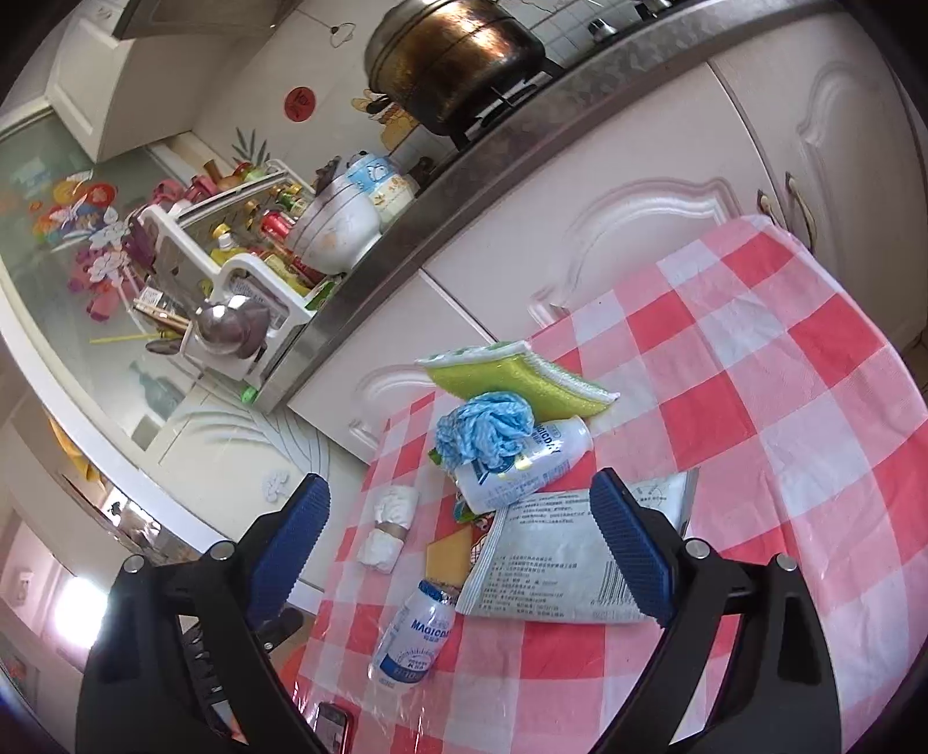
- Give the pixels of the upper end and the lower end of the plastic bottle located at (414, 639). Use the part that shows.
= (442, 588) and (385, 688)
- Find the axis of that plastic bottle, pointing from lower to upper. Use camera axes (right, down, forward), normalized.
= (0.43, -0.82, 0.38)
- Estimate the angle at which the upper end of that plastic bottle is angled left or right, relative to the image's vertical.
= 30° right
